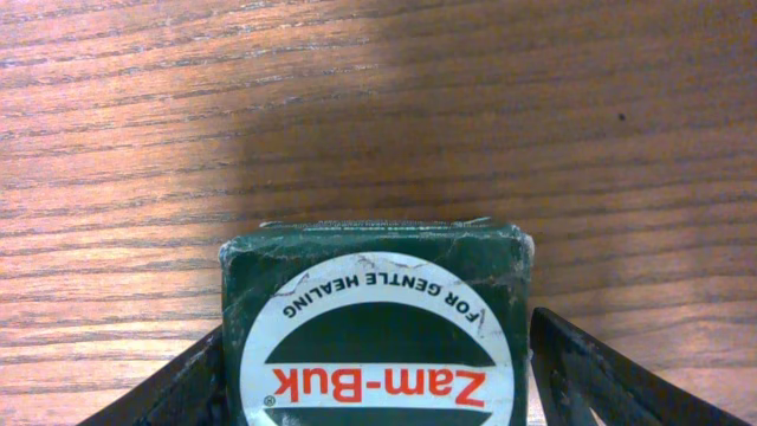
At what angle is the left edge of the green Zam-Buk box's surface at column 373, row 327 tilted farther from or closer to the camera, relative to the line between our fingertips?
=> 2 deg farther
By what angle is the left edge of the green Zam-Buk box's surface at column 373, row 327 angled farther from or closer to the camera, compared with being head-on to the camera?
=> 3 deg farther
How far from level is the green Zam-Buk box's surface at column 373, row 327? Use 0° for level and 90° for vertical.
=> 2 deg
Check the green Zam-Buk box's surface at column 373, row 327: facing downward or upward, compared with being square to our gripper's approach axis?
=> up
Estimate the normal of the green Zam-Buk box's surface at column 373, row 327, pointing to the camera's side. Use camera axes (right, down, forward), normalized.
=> (-0.03, 0.04, -1.00)
